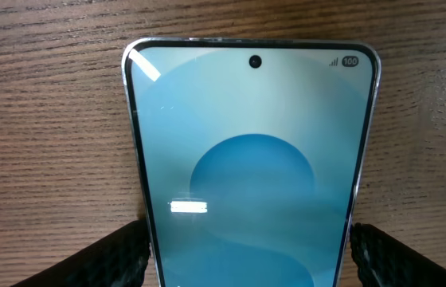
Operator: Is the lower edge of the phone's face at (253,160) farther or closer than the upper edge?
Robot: Farther.
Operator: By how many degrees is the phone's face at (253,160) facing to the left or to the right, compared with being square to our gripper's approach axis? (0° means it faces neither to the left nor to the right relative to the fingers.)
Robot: Right by 3°.
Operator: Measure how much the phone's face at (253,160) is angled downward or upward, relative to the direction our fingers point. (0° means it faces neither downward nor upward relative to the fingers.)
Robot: Up by 5°.
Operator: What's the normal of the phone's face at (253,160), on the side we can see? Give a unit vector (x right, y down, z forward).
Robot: x=-0.06, y=0.36, z=-0.93
